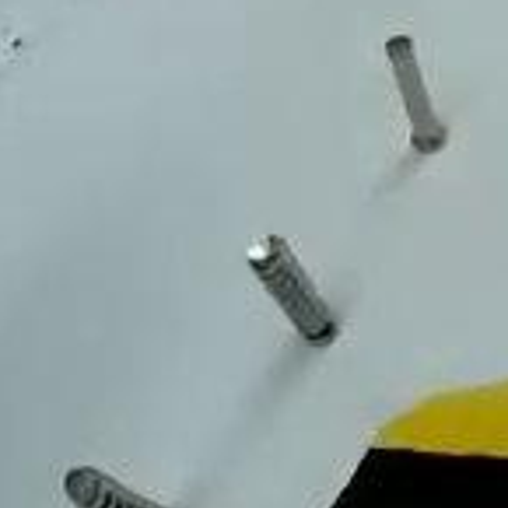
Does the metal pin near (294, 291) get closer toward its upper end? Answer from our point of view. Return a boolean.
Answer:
True
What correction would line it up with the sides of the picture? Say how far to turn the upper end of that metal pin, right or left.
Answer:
Turn it 35 deg right
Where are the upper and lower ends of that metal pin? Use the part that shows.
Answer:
(260, 242) and (329, 340)
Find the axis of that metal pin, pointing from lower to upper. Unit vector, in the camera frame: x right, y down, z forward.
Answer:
x=-0.39, y=-0.56, z=-0.73
